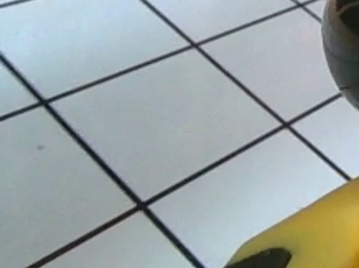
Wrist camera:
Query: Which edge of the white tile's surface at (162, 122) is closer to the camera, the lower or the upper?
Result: The lower edge.
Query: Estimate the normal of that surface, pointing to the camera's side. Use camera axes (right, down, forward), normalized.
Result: x=0.05, y=-0.69, z=-0.72
